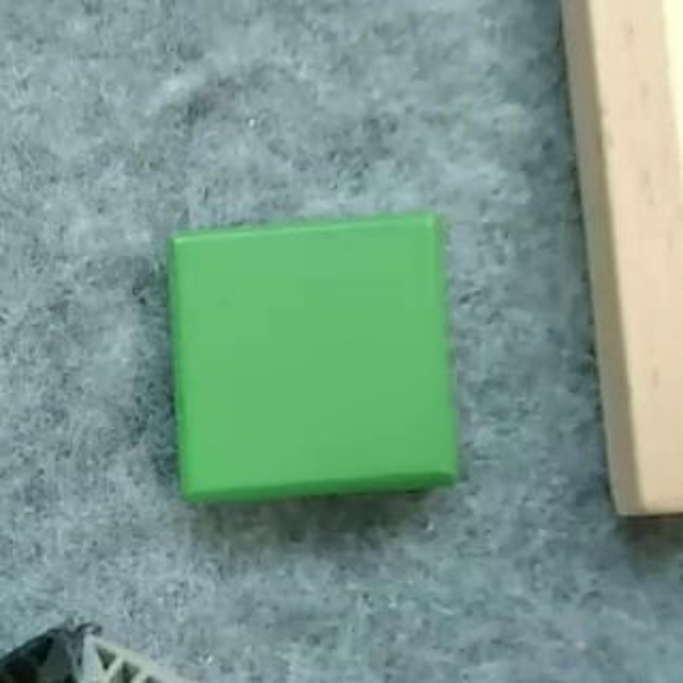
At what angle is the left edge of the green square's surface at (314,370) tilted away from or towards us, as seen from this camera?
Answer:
towards by 5 degrees
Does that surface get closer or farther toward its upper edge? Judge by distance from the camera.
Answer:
farther
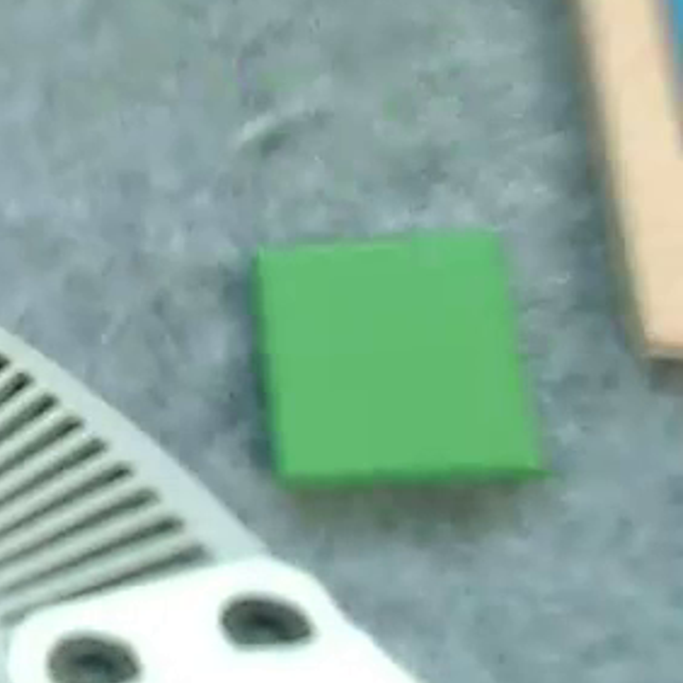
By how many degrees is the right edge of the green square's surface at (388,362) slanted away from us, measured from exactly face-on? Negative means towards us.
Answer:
4
